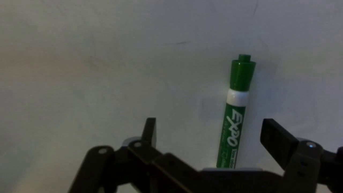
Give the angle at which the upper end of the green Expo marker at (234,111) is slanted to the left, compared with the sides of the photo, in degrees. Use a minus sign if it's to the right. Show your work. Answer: Ends: upper (245,54); lower (224,169)
Result: -10
